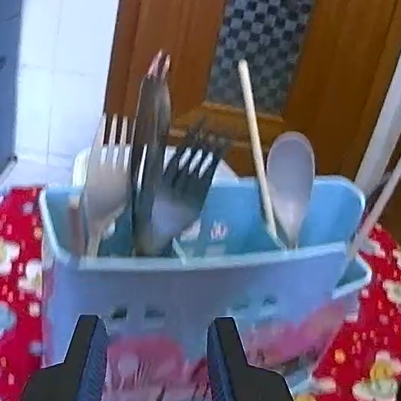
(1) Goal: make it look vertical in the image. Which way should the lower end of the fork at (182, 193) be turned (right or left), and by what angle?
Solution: Turn it 26 deg right
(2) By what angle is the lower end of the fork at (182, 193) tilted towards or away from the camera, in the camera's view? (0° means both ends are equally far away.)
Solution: 9 deg away from the camera
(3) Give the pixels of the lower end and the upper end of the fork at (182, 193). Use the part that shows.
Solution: (150, 258) and (214, 127)
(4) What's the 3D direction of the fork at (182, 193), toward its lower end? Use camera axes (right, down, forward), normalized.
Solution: [-0.44, 0.89, 0.14]
